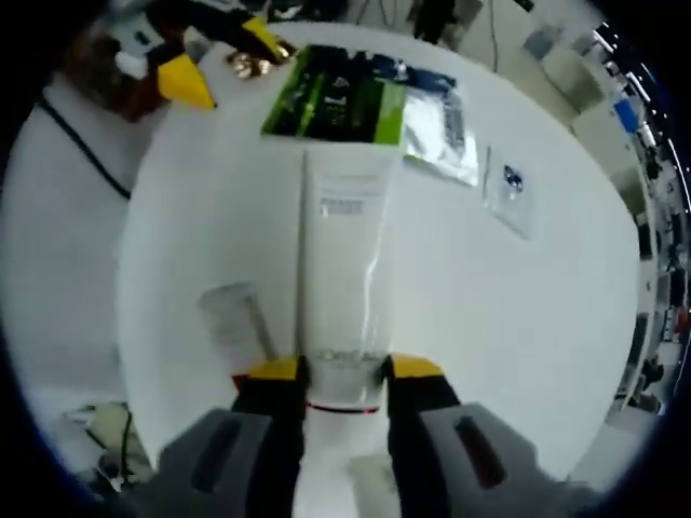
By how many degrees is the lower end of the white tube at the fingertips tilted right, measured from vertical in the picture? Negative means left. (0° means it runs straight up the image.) 1
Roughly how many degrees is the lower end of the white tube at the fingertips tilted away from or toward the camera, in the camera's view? 10° toward
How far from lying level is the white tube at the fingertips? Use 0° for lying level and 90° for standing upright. 8°
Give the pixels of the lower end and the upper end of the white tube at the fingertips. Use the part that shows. (348,407) and (343,144)
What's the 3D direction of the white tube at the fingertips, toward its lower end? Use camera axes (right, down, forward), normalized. (0.02, 0.98, -0.19)
